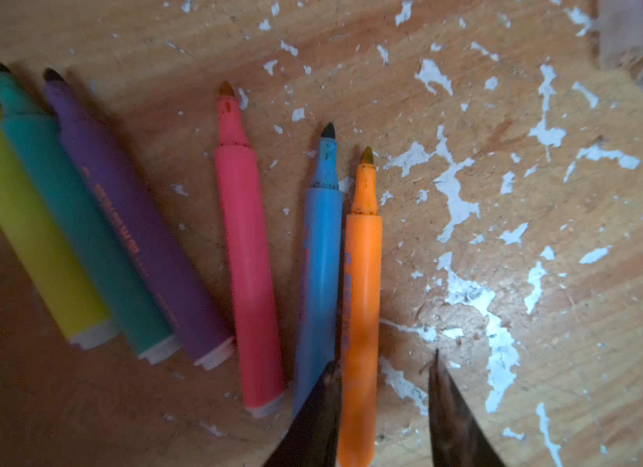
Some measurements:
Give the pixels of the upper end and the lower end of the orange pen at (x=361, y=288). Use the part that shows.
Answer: (x=366, y=147) and (x=356, y=466)
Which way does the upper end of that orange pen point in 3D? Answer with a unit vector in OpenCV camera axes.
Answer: x=0.03, y=-1.00, z=-0.01
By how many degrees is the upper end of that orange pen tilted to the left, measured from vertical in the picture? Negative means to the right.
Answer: -2
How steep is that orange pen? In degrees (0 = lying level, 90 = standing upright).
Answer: 1°
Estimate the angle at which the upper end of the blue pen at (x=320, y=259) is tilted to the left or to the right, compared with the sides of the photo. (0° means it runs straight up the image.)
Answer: 4° right
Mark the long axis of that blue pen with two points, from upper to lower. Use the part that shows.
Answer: (x=329, y=122) and (x=311, y=415)
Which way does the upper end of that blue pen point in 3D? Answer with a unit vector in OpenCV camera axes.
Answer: x=0.06, y=-1.00, z=-0.03
